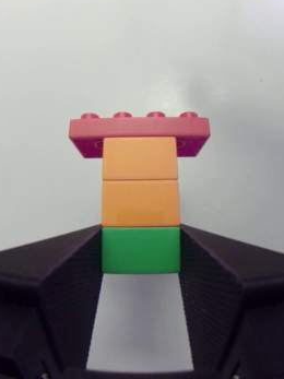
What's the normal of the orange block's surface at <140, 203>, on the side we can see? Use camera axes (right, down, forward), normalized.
(-0.01, -0.20, -0.98)
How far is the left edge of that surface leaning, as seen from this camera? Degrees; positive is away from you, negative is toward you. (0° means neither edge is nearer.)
1
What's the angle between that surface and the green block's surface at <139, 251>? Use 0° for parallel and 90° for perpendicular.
1°
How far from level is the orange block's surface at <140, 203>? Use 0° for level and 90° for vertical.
7°
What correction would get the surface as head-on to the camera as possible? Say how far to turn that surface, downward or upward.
turn it downward by 8°
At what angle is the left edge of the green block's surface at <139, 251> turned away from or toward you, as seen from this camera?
away from me by 1°
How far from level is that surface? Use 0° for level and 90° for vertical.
7°
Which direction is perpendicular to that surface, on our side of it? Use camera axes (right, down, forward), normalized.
(-0.01, -0.18, -0.98)
